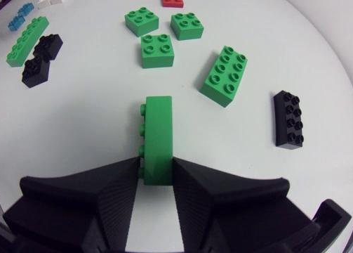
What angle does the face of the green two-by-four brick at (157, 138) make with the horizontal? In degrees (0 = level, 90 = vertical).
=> 3 degrees
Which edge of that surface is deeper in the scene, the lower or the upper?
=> the upper edge
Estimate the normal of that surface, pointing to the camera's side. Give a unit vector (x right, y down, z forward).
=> x=0.13, y=-0.22, z=-0.97
